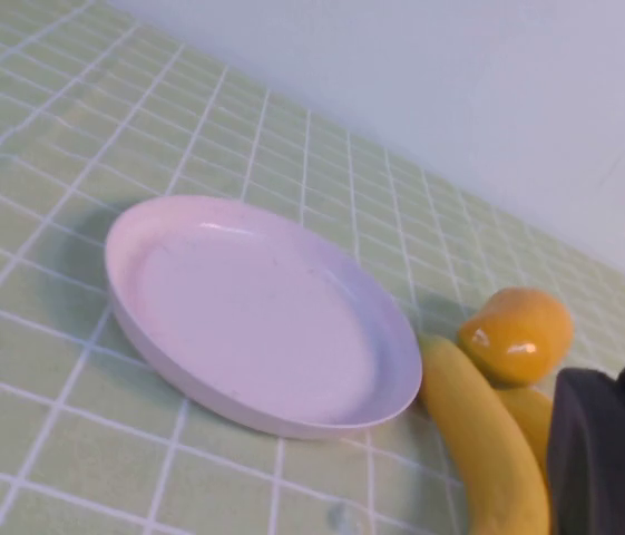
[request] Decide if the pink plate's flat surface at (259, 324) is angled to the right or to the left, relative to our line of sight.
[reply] Right
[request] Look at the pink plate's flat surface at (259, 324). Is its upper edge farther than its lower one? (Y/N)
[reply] Y
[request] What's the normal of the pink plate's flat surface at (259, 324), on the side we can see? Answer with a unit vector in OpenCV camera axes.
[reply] x=0.44, y=-0.76, z=-0.47
